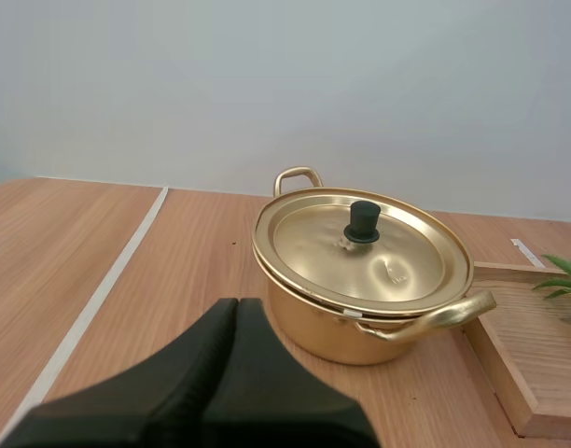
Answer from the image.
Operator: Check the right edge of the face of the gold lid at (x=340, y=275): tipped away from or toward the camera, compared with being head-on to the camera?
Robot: away from the camera
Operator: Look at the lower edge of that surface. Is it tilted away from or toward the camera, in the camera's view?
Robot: toward the camera
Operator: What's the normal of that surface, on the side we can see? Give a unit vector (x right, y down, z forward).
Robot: (0.10, -0.83, -0.54)
